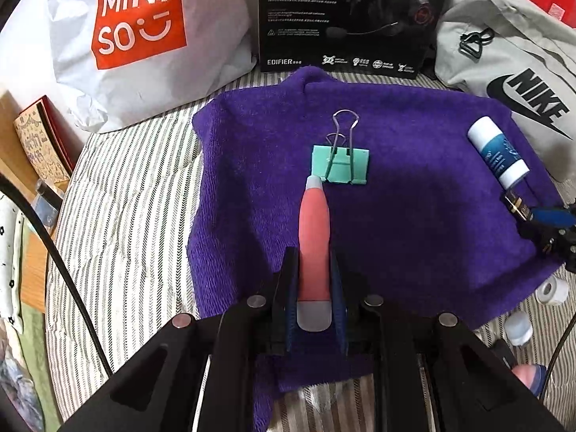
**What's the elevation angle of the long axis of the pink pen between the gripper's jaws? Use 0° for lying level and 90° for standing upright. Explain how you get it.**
Ends: upper (314, 175); lower (312, 331)
Axis, lower to upper (right, down, forward): [0.07, -0.87, 0.49]
Up: [-0.03, -0.42, -0.91]
Result: 5 degrees

